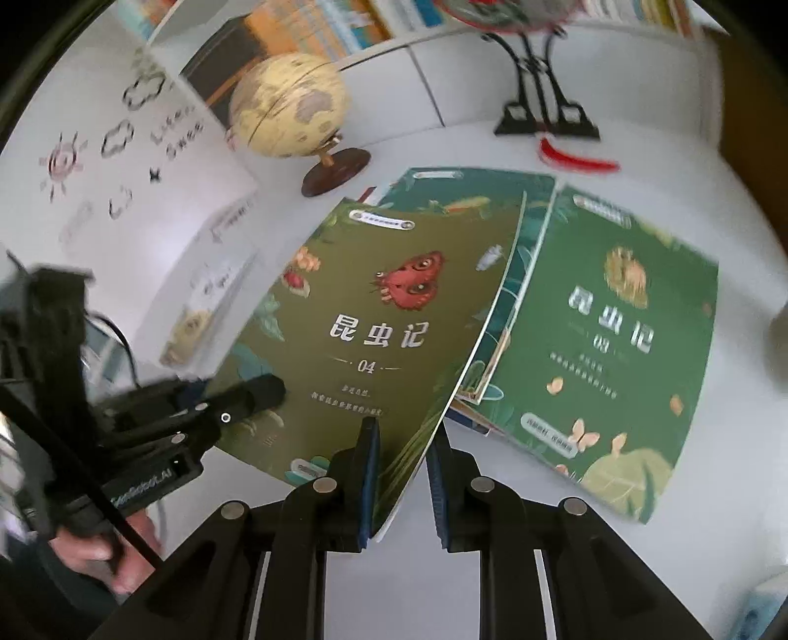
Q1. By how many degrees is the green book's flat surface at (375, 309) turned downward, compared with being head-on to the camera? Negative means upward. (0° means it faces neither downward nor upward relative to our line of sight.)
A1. -36

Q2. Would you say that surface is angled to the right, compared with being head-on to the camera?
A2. No

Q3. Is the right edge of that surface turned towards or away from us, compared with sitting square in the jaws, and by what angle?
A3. Towards us by 9 degrees

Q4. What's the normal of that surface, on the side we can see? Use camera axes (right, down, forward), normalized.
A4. x=-0.16, y=-0.54, z=-0.82

